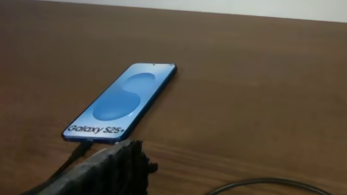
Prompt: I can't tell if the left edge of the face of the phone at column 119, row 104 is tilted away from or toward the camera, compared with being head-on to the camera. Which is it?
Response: Away

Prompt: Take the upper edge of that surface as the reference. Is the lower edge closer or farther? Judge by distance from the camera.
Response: Closer

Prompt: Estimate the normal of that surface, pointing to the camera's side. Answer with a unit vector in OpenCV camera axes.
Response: (-0.22, -0.79, -0.57)

